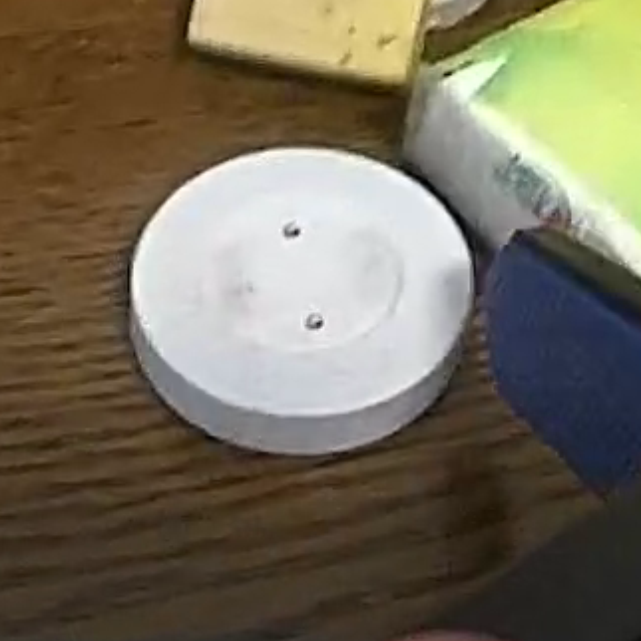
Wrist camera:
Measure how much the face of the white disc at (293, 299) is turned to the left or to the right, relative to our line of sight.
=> right by 2 degrees
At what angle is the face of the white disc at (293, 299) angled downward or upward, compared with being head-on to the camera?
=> up by 34 degrees
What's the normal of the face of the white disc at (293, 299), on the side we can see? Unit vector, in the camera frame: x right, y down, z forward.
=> (0.04, -0.55, -0.83)
